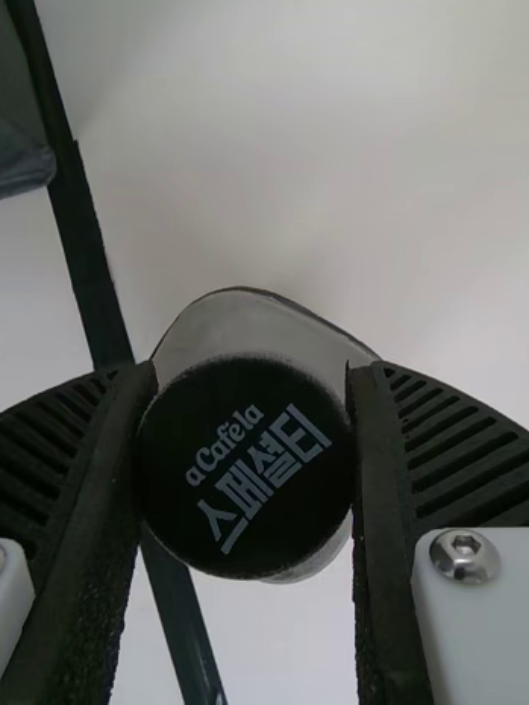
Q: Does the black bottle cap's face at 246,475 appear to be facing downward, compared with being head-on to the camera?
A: yep
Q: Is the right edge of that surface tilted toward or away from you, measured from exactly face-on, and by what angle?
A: toward by 8 degrees
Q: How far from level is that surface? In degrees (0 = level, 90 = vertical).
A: 10 degrees
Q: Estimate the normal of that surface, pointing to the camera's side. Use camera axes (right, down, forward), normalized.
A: [-0.11, 0.08, -0.99]
